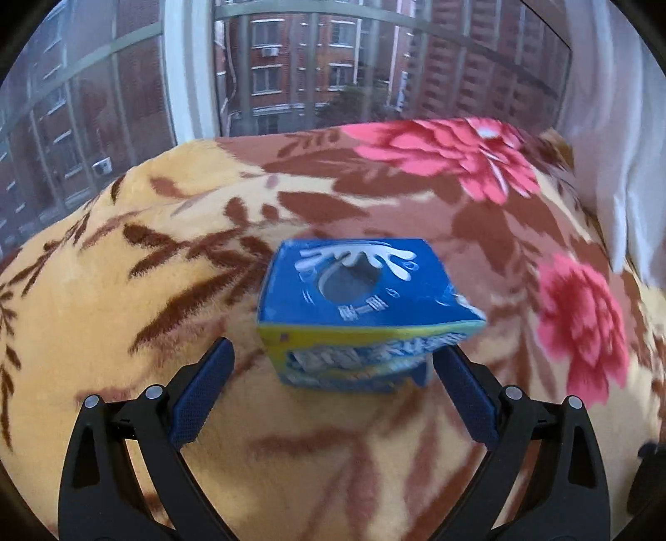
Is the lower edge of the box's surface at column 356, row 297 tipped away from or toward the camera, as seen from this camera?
Toward
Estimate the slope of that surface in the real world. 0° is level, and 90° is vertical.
5 deg
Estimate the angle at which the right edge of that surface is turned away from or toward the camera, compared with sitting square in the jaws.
2 deg away
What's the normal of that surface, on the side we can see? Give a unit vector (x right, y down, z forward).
[0.04, -0.69, -0.72]
